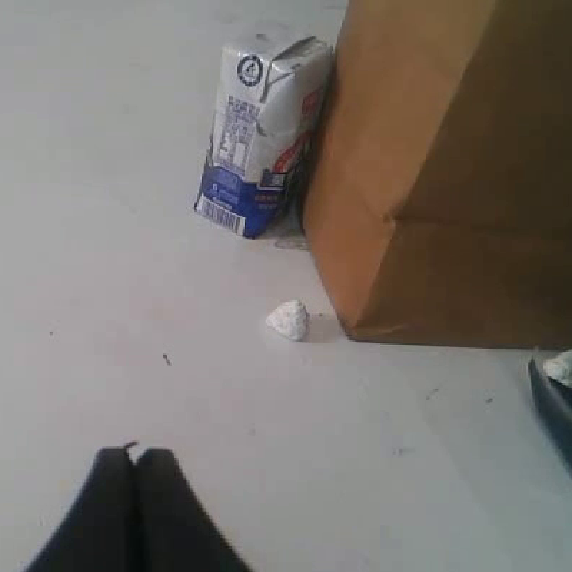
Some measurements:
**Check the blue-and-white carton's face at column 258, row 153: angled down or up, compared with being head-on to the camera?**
down

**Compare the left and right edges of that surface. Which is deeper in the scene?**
left

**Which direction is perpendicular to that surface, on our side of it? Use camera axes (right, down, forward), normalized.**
x=-0.28, y=0.60, z=-0.75

